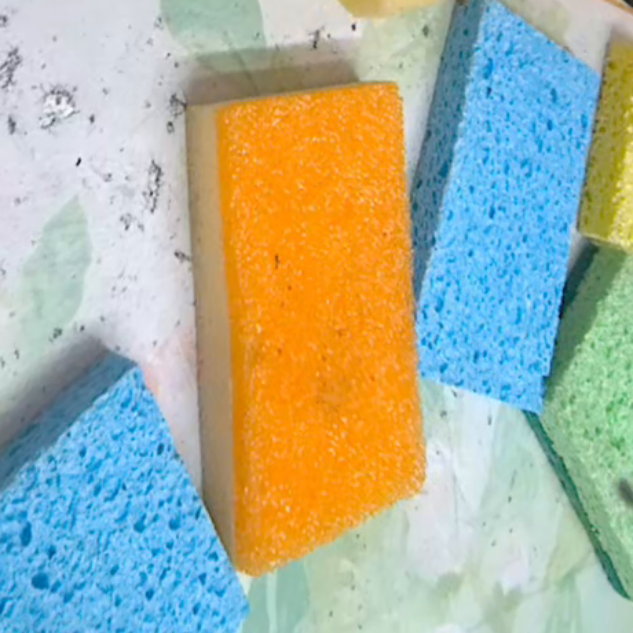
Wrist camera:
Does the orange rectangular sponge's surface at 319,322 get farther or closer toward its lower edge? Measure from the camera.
farther
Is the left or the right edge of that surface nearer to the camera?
left
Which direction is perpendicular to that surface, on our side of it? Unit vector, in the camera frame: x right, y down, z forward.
(0.68, 0.20, -0.71)
